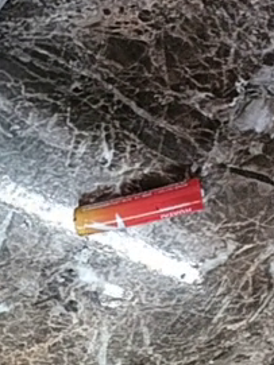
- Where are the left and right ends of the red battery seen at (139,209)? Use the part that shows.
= (75,224) and (202,192)
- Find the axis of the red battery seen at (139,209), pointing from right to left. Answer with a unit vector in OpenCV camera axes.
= (-0.97, 0.24, 0.09)
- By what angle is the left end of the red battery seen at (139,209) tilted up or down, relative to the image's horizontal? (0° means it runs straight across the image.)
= 14° down
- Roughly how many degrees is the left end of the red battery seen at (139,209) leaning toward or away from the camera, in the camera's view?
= 6° away
